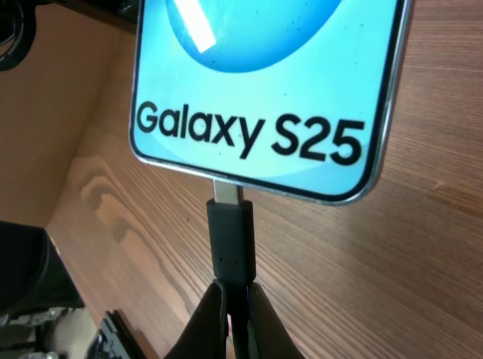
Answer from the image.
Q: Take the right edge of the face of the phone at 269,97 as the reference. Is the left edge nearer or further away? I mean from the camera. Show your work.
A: Normal (right, down, forward): [-0.49, 0.05, -0.87]
Result: further away
